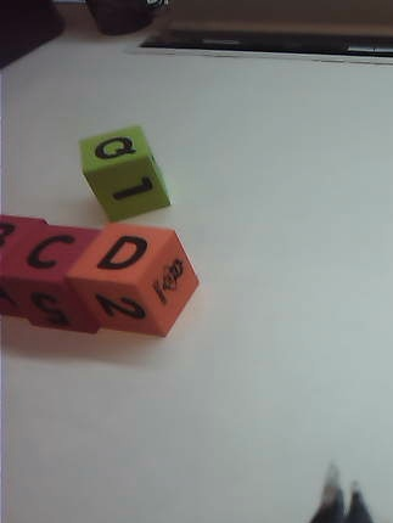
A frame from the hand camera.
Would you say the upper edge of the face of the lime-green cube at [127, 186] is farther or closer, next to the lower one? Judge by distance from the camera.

Closer

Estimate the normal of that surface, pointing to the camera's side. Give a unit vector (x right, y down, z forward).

(0.17, 0.59, -0.79)

